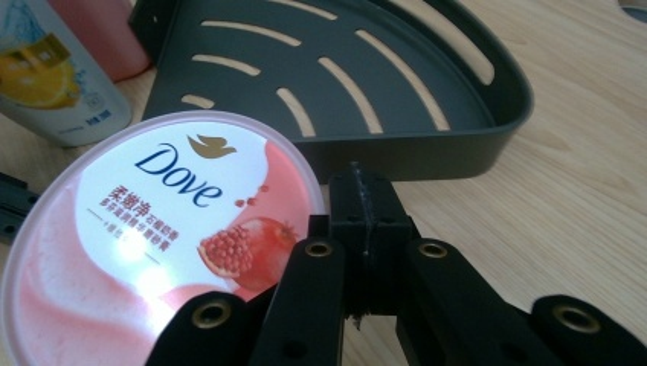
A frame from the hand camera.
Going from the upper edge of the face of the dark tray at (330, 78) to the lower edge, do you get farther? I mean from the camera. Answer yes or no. no
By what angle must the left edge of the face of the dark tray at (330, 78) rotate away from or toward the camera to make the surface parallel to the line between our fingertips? turn it toward the camera by 4 degrees
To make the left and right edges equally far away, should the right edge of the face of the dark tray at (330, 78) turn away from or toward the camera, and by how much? turn it away from the camera by 3 degrees
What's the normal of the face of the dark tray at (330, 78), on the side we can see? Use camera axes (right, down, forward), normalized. x=-0.05, y=-0.50, z=-0.87
